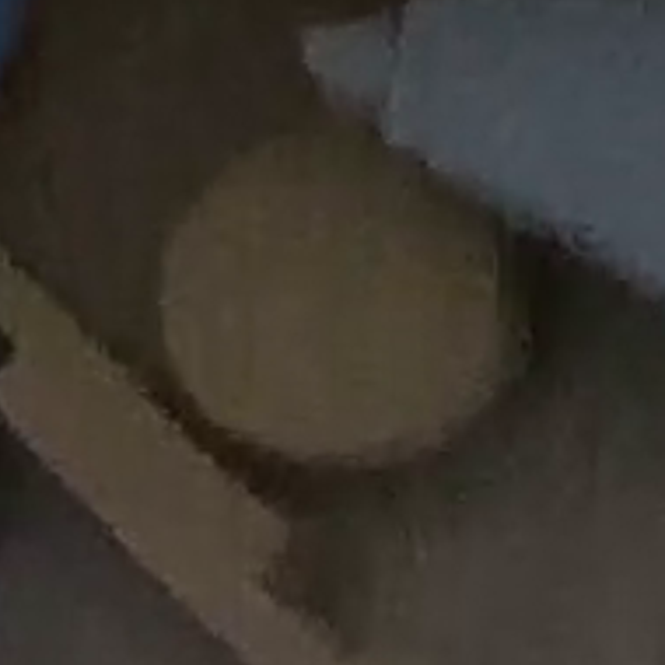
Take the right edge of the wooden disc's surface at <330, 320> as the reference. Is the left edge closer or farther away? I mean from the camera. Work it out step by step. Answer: Normal (right, down, forward): x=-0.37, y=-0.23, z=-0.90
Result: Farther away.
